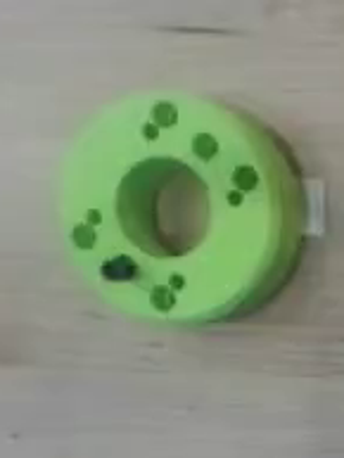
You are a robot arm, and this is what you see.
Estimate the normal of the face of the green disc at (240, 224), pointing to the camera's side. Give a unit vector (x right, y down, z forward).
(-0.58, -0.08, -0.81)
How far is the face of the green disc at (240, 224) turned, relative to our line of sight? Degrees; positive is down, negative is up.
-6
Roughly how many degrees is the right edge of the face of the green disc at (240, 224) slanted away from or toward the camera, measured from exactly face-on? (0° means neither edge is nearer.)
Toward the camera by 32 degrees
